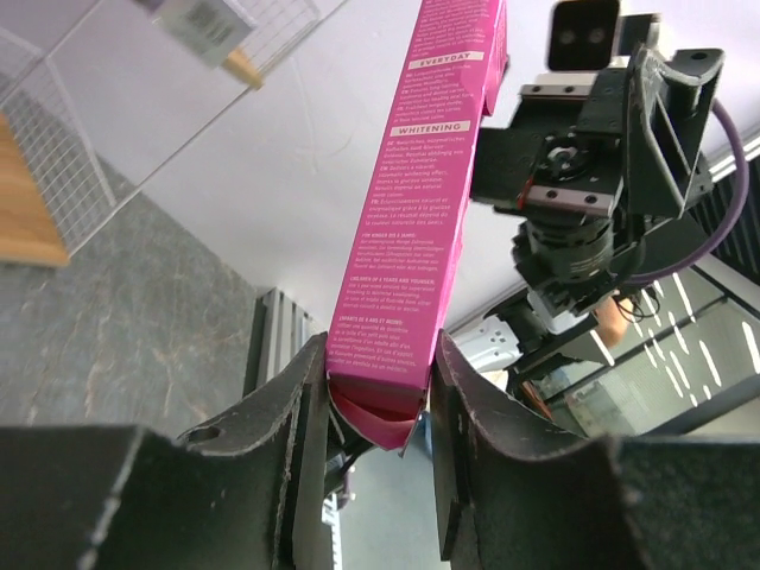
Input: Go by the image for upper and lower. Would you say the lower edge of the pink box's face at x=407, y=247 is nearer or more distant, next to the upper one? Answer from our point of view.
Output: Nearer.
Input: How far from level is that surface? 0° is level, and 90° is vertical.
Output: 82 deg.
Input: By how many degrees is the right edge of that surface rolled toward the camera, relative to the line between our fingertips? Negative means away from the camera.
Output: 19
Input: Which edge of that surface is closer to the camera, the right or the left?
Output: The right edge.
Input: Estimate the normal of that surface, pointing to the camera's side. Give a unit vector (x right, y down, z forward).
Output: [-0.34, -0.36, -0.87]
